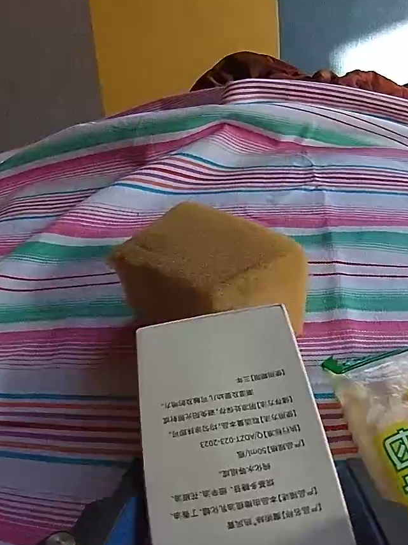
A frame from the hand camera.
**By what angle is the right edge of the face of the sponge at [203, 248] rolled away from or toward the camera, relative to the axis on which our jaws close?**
Toward the camera by 12°

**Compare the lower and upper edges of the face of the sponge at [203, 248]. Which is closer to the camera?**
The lower edge

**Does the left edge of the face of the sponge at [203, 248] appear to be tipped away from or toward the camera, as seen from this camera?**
Away from the camera

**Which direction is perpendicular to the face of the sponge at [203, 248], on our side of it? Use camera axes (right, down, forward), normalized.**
x=-0.27, y=-0.76, z=-0.59

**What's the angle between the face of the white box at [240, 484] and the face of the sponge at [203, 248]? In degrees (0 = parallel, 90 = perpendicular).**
13°

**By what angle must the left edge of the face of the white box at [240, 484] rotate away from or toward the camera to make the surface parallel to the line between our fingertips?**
Turn it toward the camera by 1°

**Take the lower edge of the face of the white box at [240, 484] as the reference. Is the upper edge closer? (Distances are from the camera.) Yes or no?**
No

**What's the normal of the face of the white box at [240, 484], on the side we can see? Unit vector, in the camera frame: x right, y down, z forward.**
x=-0.10, y=-0.69, z=-0.72

